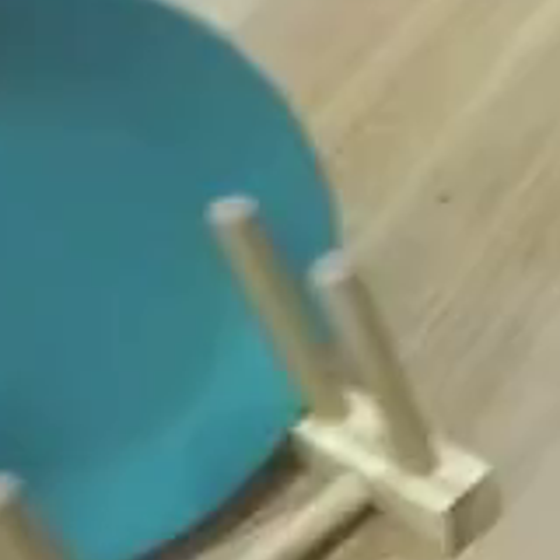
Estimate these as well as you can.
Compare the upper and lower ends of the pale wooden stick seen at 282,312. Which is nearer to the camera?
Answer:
The upper end
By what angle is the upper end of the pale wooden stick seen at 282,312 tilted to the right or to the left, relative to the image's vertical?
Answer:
To the left by 27°
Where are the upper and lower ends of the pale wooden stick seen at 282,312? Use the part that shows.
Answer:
224,199 and 337,419
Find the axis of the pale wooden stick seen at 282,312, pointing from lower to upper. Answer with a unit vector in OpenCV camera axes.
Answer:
[-0.32, -0.74, -0.59]
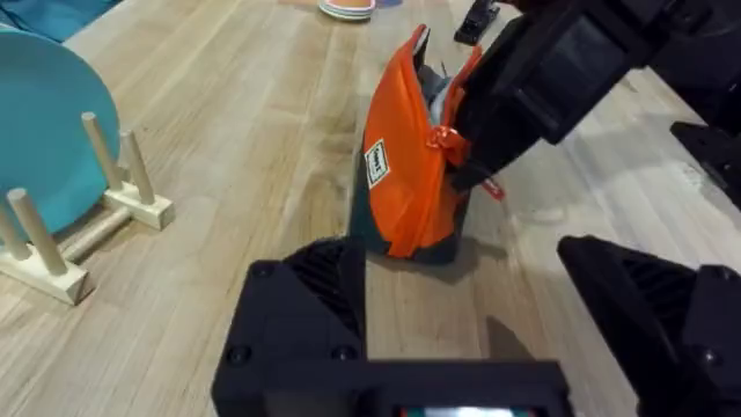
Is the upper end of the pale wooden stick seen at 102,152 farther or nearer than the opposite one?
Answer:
Nearer
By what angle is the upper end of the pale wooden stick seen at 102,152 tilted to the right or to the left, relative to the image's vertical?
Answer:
To the left by 23°
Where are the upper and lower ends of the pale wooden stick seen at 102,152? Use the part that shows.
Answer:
85,112 and 118,190
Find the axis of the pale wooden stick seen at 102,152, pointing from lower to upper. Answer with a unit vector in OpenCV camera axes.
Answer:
[0.08, -0.74, -0.67]
